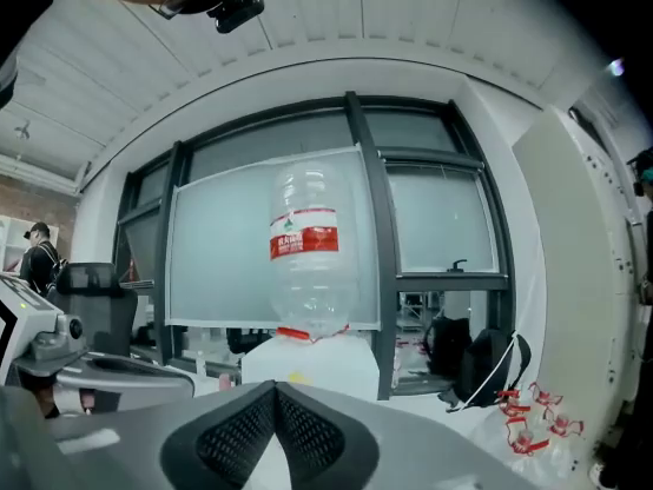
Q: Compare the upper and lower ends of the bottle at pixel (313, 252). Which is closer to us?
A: the lower end
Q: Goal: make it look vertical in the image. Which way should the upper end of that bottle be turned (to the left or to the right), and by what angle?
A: 0 deg
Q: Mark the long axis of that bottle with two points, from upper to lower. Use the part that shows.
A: (312, 160) and (310, 338)
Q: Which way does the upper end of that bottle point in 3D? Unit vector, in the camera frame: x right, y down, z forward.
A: [0.00, -0.98, 0.21]
